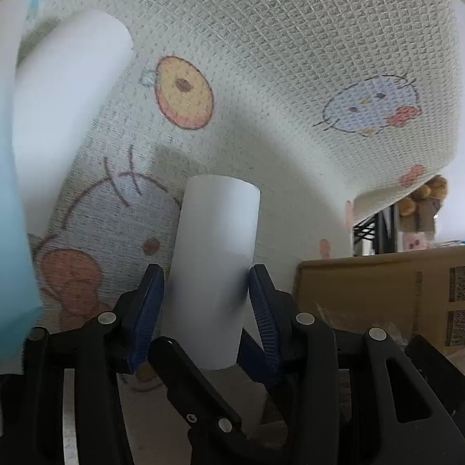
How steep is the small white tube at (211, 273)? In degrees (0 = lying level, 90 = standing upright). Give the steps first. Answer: Ends: upper (222, 176); lower (199, 369)
Axis, lower to upper (right, down, forward): (0.11, -0.99, 0.04)
Up: (0.73, -0.04, -0.68)
Result: 5°
